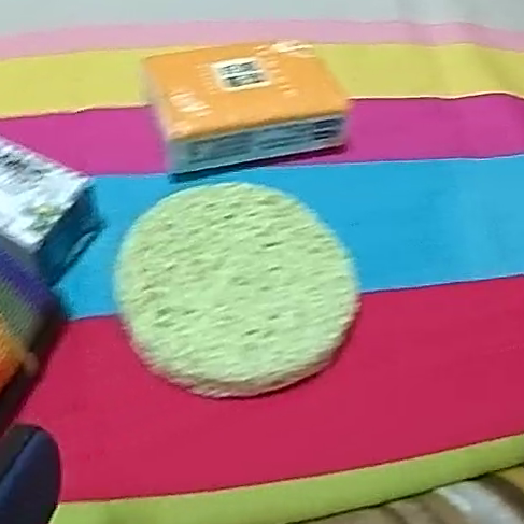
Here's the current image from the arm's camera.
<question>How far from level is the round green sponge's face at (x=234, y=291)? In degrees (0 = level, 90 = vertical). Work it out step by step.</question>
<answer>Normal (right, down, forward): x=0.08, y=-0.59, z=-0.81
Up: x=0.09, y=-0.61, z=-0.79
Result: 2 deg</answer>
